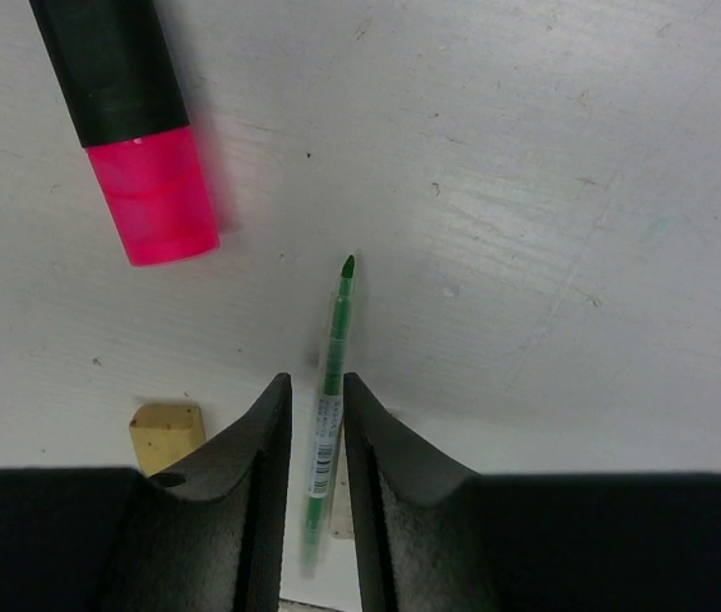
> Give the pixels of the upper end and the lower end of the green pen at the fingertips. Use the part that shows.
<349, 255> and <308, 565>
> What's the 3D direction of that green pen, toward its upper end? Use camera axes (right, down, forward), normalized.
(0.13, -0.89, -0.43)
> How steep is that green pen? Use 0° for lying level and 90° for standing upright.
3 degrees.
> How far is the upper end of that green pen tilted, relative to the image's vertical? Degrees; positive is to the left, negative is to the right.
-7
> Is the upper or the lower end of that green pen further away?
Lower.
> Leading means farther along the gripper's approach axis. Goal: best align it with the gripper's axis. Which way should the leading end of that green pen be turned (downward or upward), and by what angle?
Turn it down by 67 degrees.
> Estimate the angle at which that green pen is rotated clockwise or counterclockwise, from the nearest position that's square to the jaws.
CW by 6 degrees.
